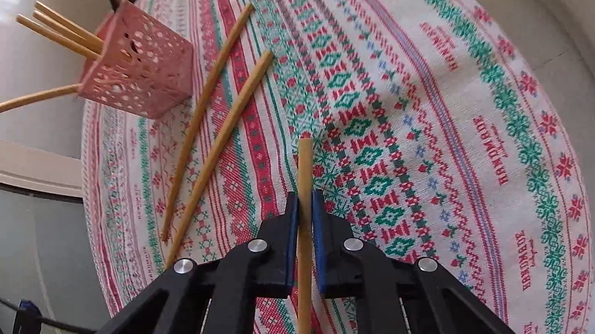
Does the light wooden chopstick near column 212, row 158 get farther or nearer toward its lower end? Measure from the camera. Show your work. Ends: lower column 167, row 269; upper column 270, row 51
Axis, upper to lower (right, down, forward): (-0.48, 0.87, 0.11)
Result: farther
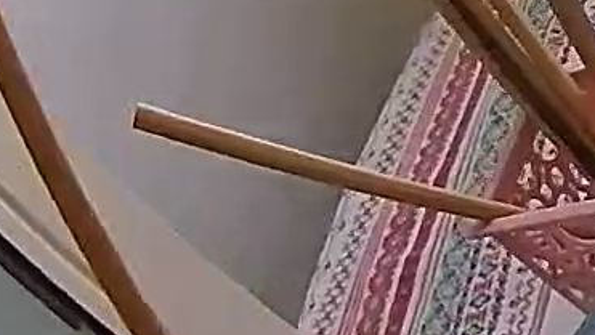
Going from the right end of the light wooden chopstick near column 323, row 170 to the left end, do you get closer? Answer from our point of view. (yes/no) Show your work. Ends: left column 132, row 114; right column 520, row 218
Axis, right to left (right, down, forward): (-0.96, -0.22, -0.15)
Result: yes
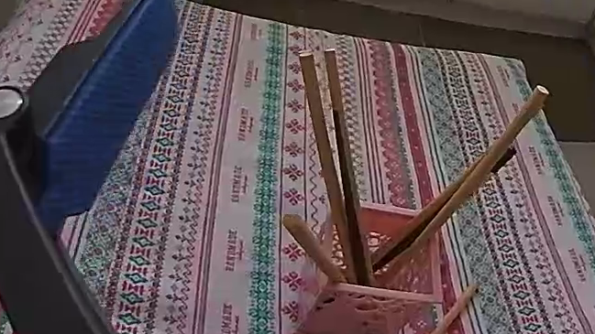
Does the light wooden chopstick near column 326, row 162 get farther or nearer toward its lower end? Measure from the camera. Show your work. Ends: lower column 351, row 270; upper column 306, row 51
Axis, upper to lower (right, down, forward): (0.17, 0.89, 0.42)
Result: farther
